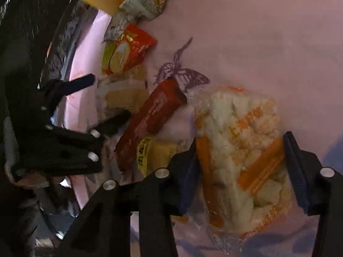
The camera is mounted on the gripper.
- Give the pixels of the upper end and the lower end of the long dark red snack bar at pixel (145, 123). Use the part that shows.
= (180, 84) and (113, 164)
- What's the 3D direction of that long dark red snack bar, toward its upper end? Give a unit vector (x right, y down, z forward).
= x=0.60, y=-0.61, z=-0.52
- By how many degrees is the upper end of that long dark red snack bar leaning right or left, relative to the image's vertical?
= 40 deg right
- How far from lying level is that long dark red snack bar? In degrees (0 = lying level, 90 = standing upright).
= 3 deg
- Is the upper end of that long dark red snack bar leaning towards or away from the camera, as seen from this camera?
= towards
